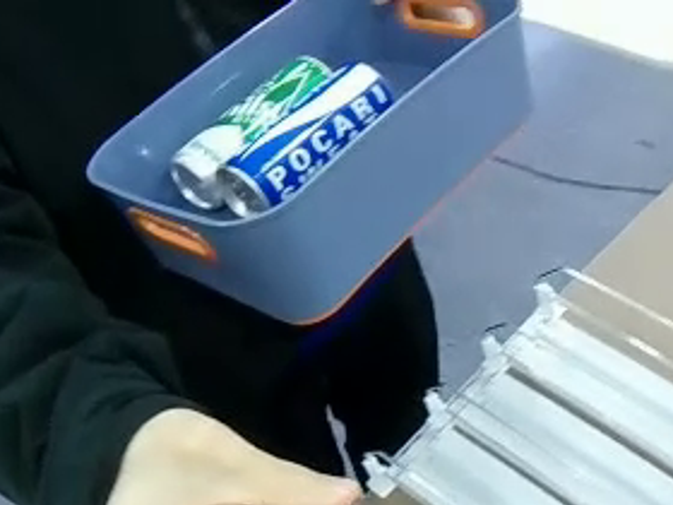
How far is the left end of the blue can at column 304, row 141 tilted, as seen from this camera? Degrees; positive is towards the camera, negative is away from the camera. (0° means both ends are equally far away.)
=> 29
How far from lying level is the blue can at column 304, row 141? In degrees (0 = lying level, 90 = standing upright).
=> 1°
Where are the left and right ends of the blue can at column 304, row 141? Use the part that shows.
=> column 230, row 208 and column 381, row 76
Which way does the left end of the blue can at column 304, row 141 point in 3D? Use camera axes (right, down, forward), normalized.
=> [-0.64, 0.65, -0.42]
